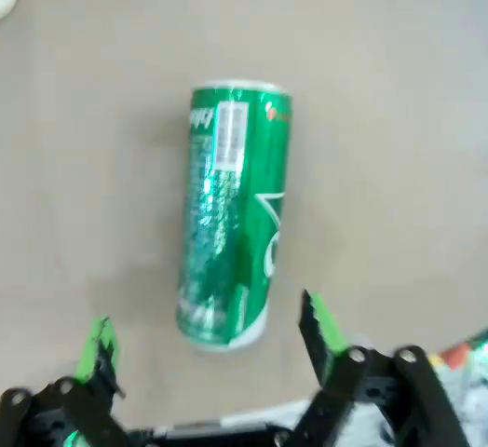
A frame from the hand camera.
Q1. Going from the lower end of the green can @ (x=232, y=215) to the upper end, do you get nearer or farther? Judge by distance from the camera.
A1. nearer

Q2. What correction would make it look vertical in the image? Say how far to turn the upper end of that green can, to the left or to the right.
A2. turn it 5° left

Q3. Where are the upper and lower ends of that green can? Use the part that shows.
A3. (x=242, y=80) and (x=218, y=350)

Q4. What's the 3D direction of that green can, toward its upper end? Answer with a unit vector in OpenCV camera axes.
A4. x=0.10, y=-0.98, z=-0.19

